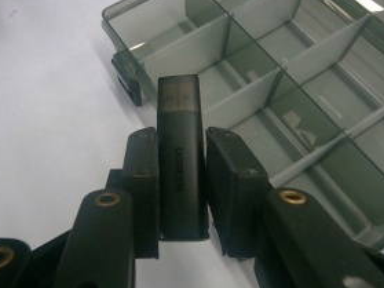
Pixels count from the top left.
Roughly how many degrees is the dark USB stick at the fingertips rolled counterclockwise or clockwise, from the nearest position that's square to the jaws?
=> CCW by 2°.
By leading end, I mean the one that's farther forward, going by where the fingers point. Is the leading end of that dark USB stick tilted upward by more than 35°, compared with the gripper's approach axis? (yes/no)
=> Yes.
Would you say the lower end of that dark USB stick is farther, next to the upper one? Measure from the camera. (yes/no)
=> No.
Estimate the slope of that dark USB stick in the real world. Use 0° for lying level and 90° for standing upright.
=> 1°.
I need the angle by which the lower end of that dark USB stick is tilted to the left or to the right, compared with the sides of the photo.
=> Right by 3°.
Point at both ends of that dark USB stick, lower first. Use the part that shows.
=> column 185, row 240 and column 178, row 77
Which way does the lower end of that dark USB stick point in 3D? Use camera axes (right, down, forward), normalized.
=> (0.06, 0.92, -0.38)
